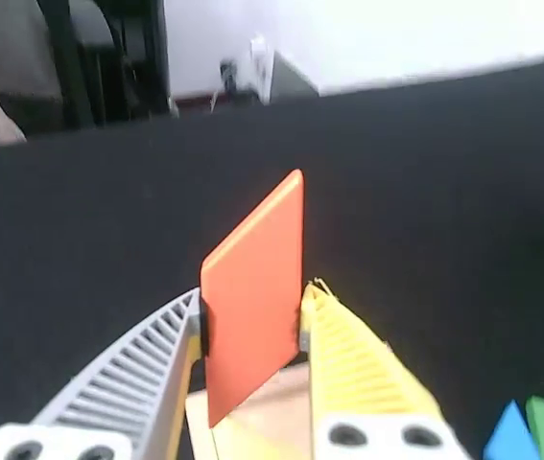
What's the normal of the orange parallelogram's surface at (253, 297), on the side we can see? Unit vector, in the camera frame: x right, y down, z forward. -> x=0.13, y=0.32, z=-0.94
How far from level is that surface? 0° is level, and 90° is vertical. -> 63°
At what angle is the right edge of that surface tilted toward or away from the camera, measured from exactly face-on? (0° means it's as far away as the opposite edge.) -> away from the camera by 6°
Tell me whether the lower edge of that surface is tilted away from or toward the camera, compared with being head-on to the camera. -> away from the camera
